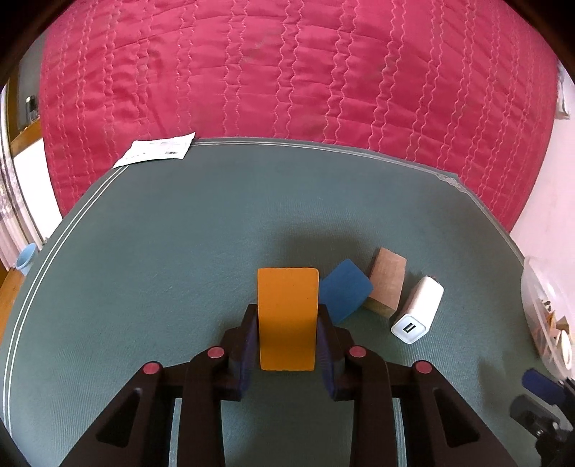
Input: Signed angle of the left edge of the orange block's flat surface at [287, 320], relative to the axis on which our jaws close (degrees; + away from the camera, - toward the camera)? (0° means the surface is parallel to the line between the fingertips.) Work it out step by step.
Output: Normal (right, down, forward): (-0.03, 0.01, -1.00)
Line between the fingertips: (1.00, 0.01, 0.00)
Result: 2
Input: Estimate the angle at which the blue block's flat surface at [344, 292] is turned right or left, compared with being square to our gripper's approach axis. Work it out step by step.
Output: Normal (right, down, forward): (-0.48, -0.30, -0.83)
Fingers: (0.00, -0.18, 0.98)
Result: 33° left
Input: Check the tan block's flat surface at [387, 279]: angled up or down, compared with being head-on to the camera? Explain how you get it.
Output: Normal (right, down, forward): (0.09, -0.74, -0.67)
Result: Up
